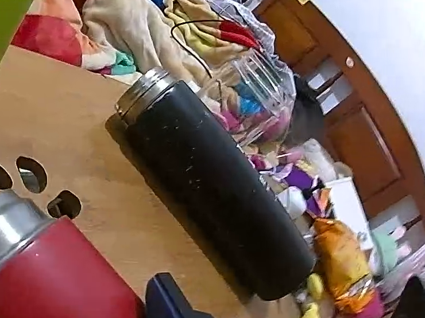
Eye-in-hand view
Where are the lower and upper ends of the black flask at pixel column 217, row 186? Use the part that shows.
column 292, row 292 and column 131, row 86
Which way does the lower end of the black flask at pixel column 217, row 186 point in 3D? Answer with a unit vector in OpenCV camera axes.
x=0.64, y=0.76, z=0.14
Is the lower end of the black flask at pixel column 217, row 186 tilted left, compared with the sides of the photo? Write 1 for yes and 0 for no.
0
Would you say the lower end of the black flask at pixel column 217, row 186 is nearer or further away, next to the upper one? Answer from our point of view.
Further away.
